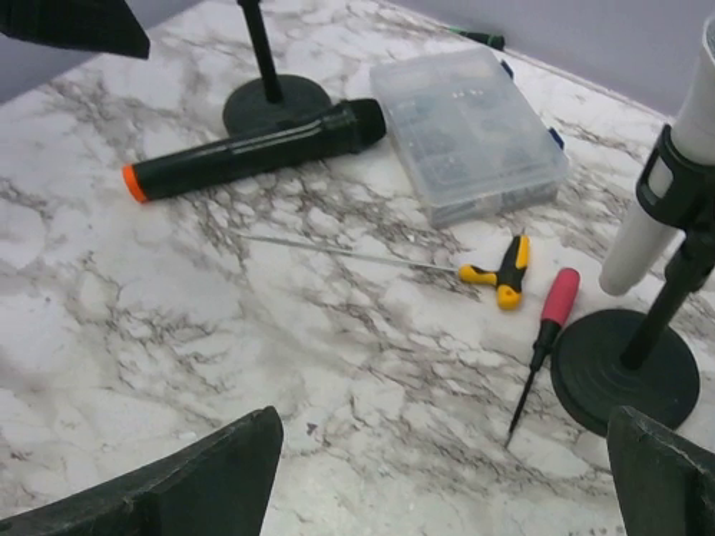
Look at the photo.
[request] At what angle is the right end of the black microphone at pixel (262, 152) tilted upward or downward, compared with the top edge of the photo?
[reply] 15° up
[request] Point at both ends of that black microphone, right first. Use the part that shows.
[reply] (384, 119) and (128, 189)
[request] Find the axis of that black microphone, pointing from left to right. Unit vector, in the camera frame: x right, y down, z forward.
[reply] (0.95, -0.31, 0.05)
